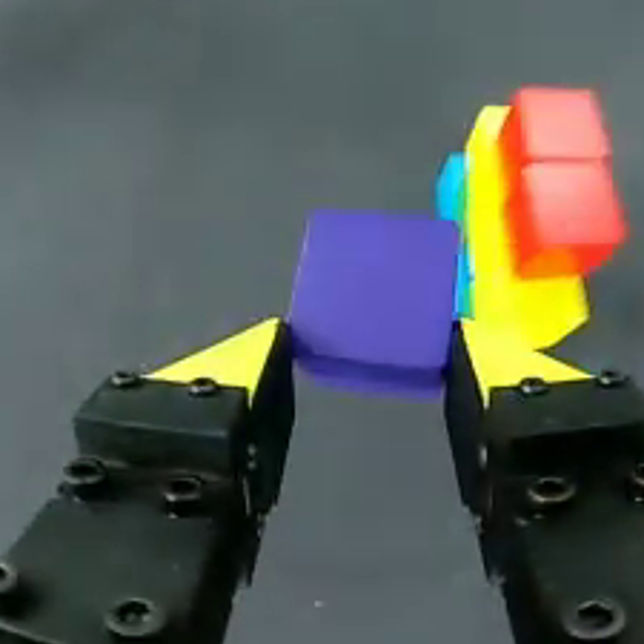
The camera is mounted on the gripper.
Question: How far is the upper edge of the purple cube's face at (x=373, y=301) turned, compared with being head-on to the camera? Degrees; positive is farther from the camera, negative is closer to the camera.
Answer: 18

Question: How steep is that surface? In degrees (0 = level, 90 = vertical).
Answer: 7°.

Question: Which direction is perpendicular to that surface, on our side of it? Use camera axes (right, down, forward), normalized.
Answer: [-0.10, -0.27, -0.96]

